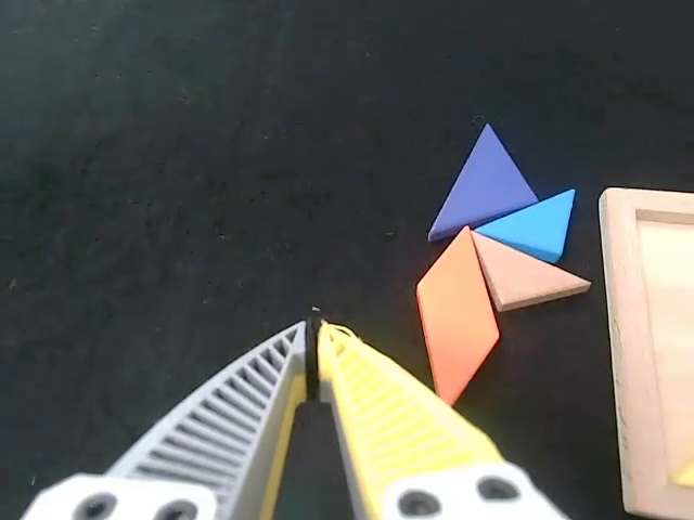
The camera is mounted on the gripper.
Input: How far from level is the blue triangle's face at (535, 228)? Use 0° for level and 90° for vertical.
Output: 0°
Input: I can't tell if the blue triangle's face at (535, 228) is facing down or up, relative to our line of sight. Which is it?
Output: Up
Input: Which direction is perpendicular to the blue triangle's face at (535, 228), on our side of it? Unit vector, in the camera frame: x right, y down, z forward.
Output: [-0.07, -0.49, -0.87]
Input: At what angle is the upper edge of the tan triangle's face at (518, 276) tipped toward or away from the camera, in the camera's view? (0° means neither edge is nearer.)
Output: 28° away from the camera
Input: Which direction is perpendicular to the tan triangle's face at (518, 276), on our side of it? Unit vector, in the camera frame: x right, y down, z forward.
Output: [-0.03, -0.48, -0.88]
